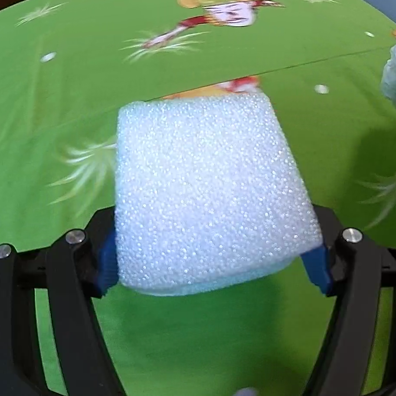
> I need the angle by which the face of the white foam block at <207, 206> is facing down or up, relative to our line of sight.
Up by 17 degrees
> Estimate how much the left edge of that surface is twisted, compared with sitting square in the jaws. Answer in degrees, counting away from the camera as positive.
-2
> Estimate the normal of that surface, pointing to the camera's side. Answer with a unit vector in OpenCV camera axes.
[-0.01, -0.32, -0.95]
